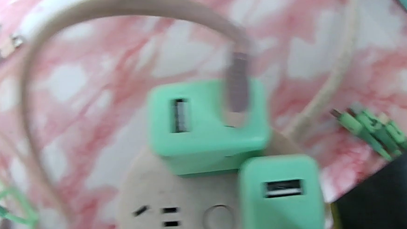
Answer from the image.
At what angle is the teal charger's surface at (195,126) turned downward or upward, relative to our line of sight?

upward by 15°

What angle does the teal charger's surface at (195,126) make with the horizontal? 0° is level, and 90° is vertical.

3°

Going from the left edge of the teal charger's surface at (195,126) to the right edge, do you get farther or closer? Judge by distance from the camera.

closer

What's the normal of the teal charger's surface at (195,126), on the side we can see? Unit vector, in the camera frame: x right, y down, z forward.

(-0.14, -0.30, -0.94)

